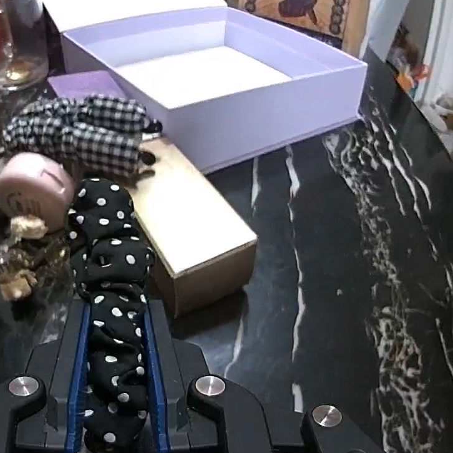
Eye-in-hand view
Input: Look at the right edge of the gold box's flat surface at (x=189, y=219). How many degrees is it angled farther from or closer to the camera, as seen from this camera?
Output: 0 deg.
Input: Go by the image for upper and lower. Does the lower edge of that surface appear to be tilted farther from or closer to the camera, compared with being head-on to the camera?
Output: Closer to the camera.
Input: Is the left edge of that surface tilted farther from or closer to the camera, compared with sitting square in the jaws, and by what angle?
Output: Farther from the camera by 8 deg.
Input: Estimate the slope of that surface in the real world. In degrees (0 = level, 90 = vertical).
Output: 3 deg.
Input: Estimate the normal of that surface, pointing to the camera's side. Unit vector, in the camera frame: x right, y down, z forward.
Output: (0.07, -0.69, -0.72)
